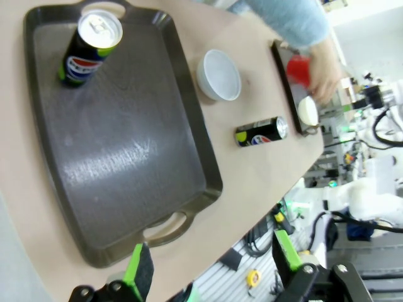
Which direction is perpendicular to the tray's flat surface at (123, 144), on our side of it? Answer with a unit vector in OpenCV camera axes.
x=0.70, y=-0.13, z=-0.71
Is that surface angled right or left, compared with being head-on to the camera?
Right.
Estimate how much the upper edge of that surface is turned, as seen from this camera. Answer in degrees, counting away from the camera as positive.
10
